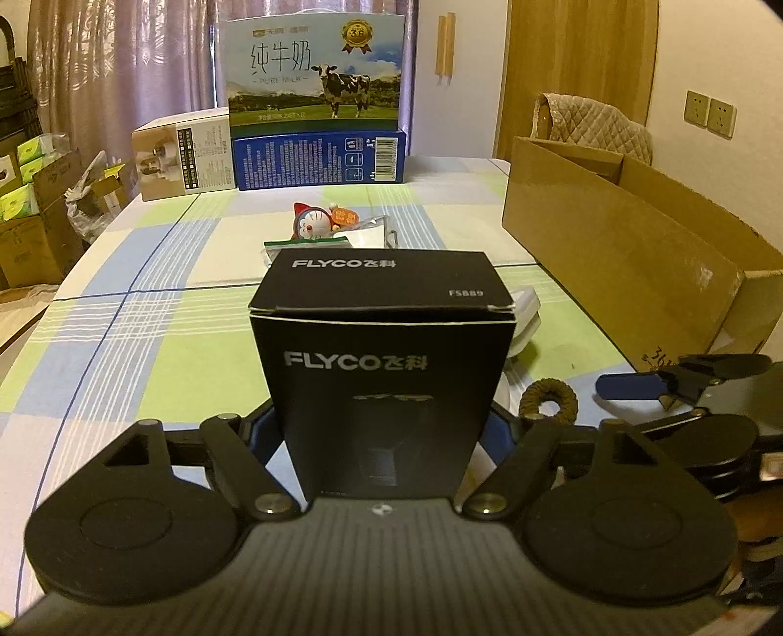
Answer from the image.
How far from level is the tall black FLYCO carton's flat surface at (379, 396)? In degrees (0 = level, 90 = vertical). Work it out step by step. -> Normal (right, down, forward): x=0.03, y=0.54, z=-0.84
Up: x=0.05, y=-0.78, z=-0.63
Result: 84 degrees
